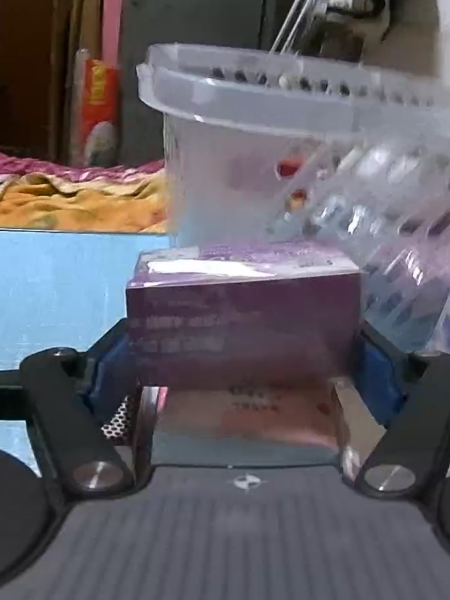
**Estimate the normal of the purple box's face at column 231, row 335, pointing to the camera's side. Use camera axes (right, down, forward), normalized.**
(0.12, 0.37, -0.92)

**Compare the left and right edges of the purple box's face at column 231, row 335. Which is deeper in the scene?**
right

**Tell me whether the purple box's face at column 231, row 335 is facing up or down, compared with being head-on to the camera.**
down

